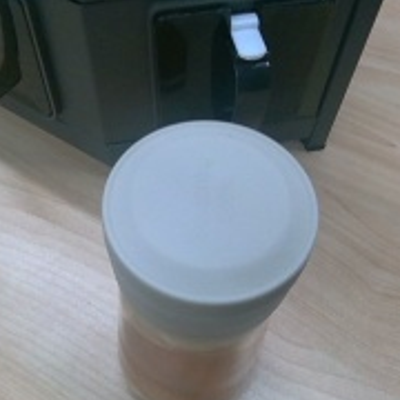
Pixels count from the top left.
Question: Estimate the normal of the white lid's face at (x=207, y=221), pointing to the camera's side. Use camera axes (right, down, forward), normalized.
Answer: x=0.07, y=-0.54, z=-0.84

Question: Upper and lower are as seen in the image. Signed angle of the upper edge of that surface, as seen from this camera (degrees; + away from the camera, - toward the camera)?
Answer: 31

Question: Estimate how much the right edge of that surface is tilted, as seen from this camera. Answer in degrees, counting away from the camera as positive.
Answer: 5

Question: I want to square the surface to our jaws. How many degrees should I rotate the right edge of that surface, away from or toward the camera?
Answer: 0°

